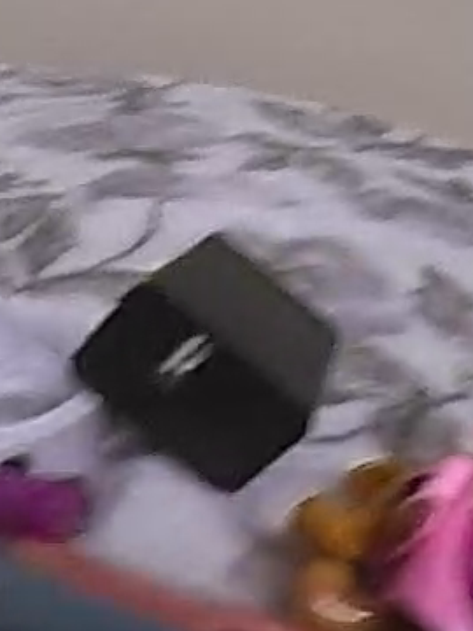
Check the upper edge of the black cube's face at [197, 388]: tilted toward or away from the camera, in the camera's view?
Toward
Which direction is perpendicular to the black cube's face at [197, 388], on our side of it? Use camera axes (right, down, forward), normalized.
[-0.23, 0.29, -0.93]
